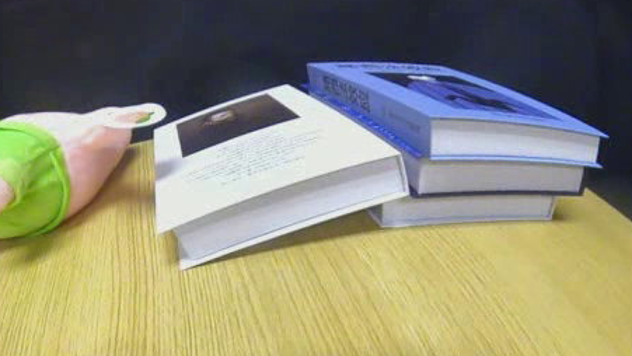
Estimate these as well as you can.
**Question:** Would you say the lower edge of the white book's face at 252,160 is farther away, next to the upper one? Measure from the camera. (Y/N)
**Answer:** N

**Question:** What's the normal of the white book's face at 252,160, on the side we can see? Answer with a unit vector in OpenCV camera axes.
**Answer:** [-0.28, -0.85, -0.46]

